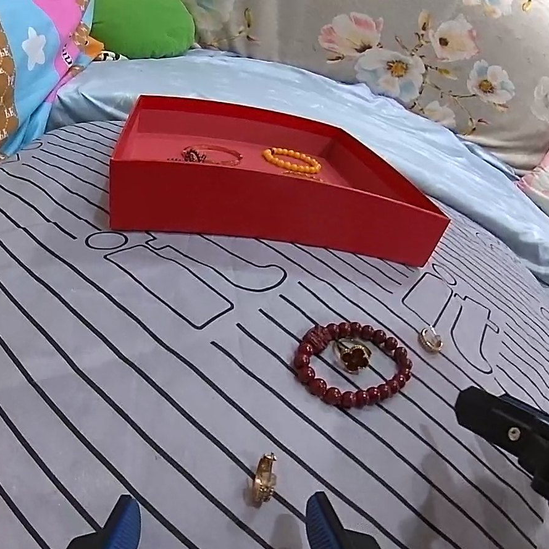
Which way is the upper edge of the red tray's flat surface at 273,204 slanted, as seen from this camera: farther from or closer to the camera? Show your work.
Normal (right, down, forward): (0.20, 0.64, -0.74)
Result: closer to the camera
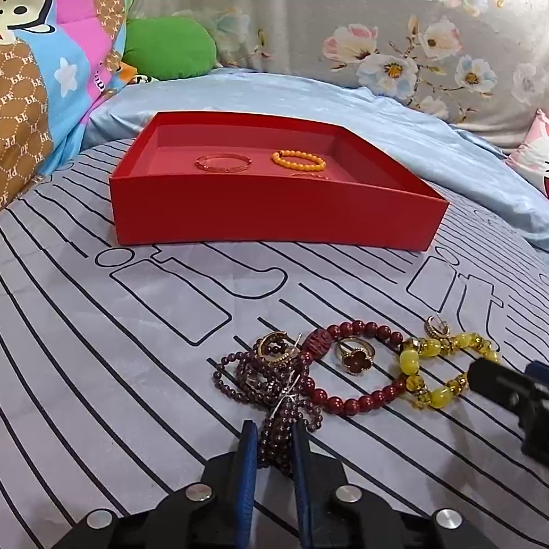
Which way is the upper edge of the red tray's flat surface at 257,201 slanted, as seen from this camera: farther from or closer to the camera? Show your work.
Normal (right, down, forward): (0.19, 0.65, -0.74)
Result: closer to the camera
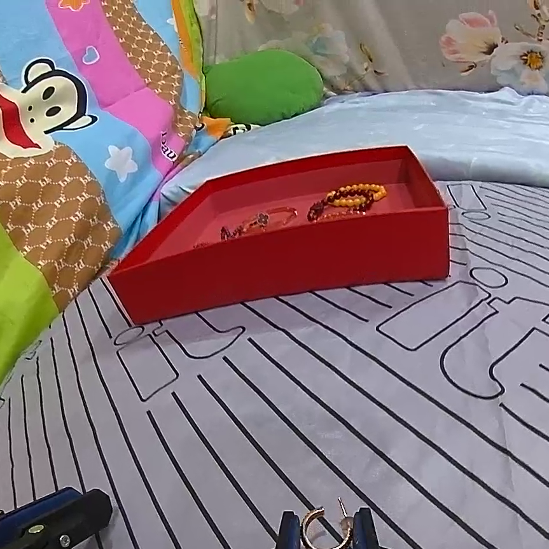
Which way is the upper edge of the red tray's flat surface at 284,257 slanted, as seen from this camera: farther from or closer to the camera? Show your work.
Normal (right, down, forward): (-0.15, 0.52, -0.84)
Result: closer to the camera
